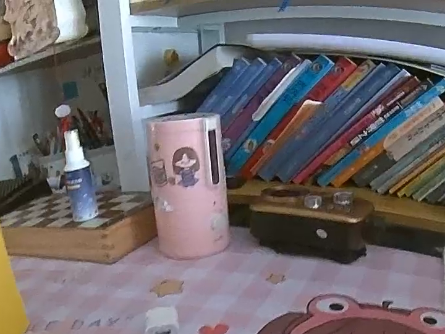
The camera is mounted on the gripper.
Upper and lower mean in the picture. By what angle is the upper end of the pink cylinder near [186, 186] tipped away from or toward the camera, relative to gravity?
away by 1°
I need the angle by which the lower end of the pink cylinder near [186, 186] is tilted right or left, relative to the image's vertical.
right by 4°
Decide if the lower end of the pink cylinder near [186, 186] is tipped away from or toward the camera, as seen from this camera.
away
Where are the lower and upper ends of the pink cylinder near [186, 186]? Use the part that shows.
[192, 258] and [182, 114]
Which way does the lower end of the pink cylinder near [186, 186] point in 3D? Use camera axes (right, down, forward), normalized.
[0.04, 0.98, 0.20]
